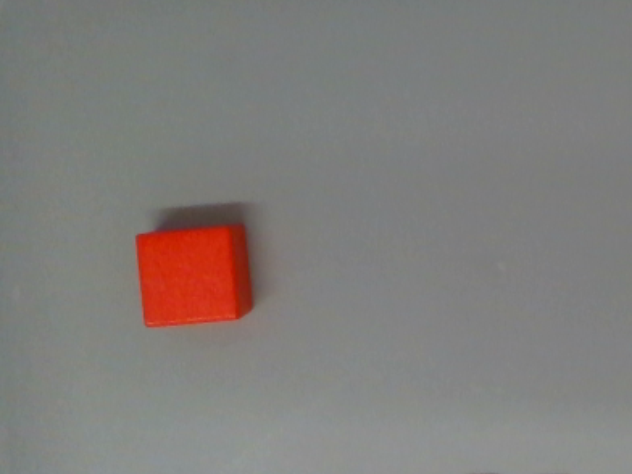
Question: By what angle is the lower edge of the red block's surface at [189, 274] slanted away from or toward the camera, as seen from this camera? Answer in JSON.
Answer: {"direction": "away", "degrees": 7}

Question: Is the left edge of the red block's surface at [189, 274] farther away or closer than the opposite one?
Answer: Farther away

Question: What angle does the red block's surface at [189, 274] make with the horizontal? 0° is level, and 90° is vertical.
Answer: 1 degree

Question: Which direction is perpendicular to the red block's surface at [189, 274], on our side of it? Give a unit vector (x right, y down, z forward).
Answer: x=-0.24, y=0.09, z=-0.97

